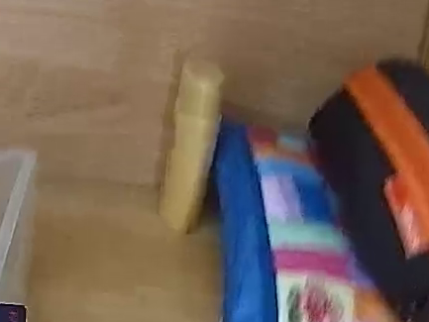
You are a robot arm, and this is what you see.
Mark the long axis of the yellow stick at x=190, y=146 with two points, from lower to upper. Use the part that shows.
x=175, y=232 and x=201, y=61
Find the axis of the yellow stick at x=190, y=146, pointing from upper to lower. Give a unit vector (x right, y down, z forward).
(-0.17, 0.86, 0.48)
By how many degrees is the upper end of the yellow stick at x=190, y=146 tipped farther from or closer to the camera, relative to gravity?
1° closer
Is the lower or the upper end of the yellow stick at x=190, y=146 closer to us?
Upper
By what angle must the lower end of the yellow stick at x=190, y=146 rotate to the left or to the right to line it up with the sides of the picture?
Turn it 9° right
